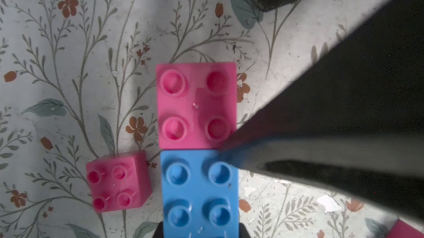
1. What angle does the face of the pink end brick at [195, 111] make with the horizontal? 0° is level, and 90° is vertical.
1°
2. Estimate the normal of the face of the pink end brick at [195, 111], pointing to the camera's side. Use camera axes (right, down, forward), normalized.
[0.00, 0.04, -1.00]
